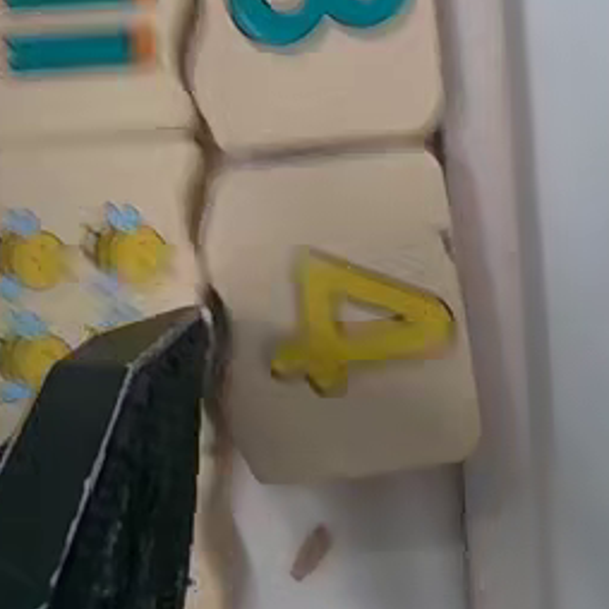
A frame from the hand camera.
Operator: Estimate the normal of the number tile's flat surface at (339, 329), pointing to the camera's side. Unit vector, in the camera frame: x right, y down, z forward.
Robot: [-0.05, 0.02, -1.00]
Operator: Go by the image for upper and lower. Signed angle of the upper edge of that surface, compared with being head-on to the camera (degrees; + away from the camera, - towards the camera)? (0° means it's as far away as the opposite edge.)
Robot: -3
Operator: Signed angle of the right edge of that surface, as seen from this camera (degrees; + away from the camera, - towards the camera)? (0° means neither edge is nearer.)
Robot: -1
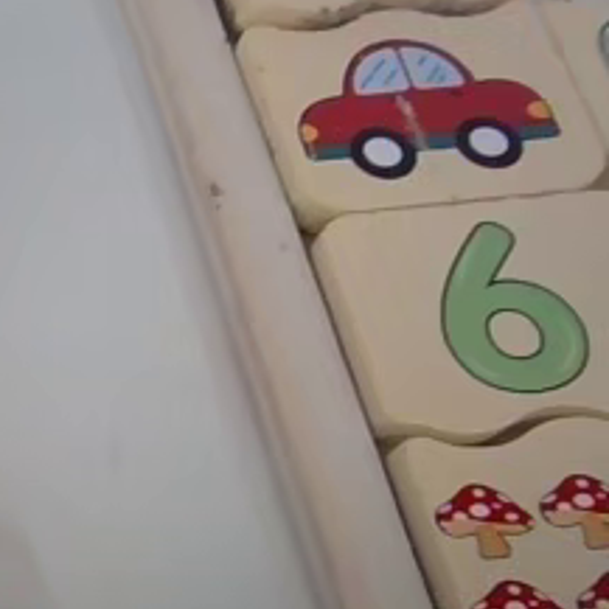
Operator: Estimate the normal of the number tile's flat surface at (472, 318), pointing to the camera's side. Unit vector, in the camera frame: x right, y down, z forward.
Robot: [0.40, -0.53, -0.75]
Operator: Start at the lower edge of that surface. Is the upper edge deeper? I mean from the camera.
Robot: Yes.
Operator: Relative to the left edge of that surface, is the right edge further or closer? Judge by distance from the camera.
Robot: Further.
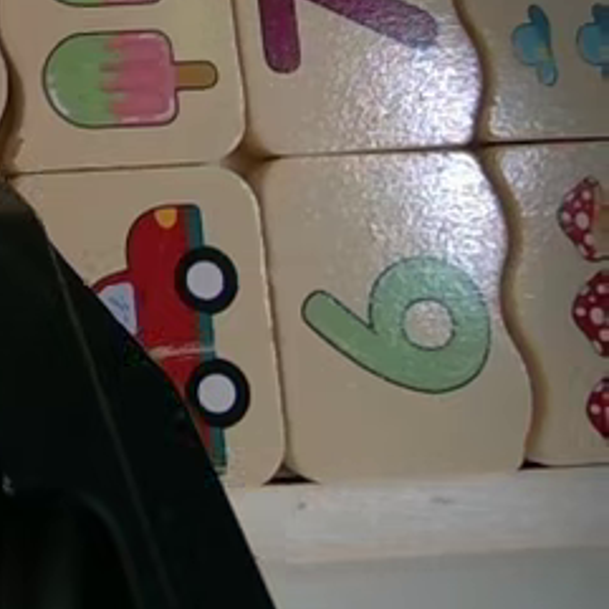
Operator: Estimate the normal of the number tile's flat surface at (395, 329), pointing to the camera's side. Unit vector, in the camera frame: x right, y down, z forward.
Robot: [0.48, 0.03, -0.88]
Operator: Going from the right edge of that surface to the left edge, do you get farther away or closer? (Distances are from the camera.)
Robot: Closer.
